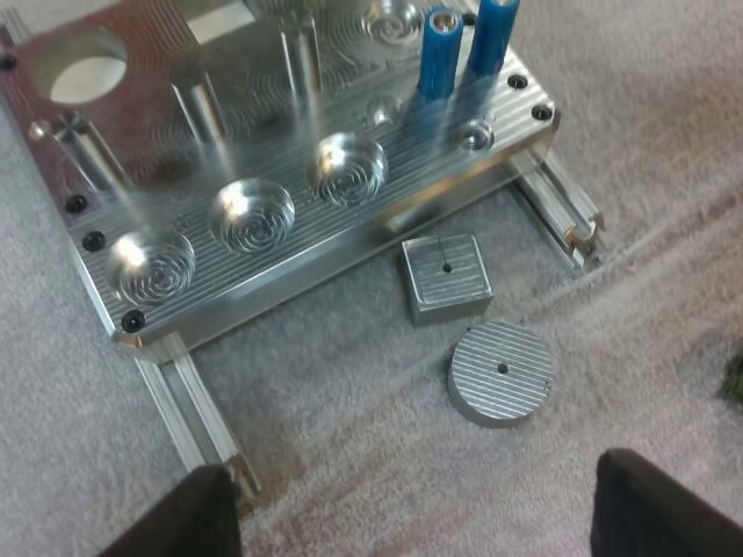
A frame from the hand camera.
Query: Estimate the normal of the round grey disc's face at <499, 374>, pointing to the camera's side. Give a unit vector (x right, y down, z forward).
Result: x=-0.02, y=-0.37, z=-0.93
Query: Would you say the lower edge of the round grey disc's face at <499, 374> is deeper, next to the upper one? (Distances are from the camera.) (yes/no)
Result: no
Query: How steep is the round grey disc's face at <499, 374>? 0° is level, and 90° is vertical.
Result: 1 degree
